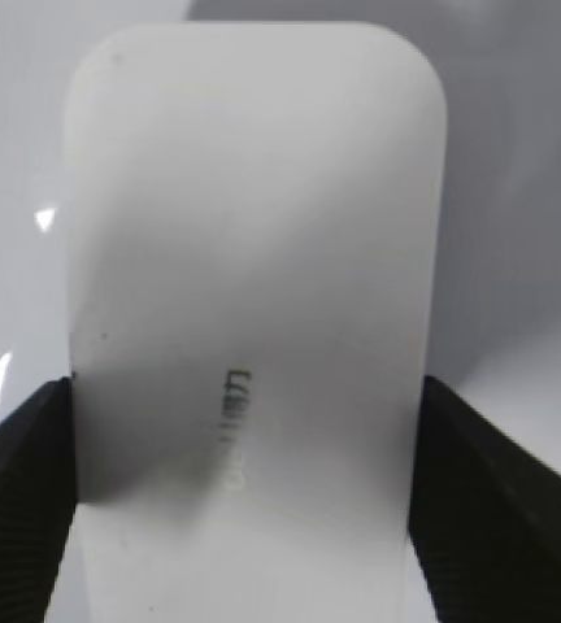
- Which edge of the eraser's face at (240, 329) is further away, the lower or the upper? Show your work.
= Normal (right, down, forward): (-0.01, 0.25, -0.97)
Result: Lower
